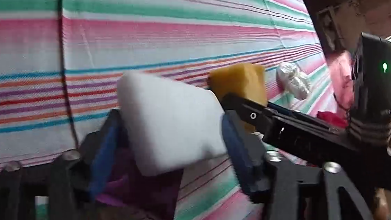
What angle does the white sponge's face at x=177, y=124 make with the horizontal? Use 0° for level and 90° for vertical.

17°

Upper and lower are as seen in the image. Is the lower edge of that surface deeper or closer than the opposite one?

Closer

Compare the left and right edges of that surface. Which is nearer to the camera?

Left

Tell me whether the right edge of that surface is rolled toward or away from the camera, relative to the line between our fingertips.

Away

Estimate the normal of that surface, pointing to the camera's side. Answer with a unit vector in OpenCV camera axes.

(0.77, -0.34, -0.54)

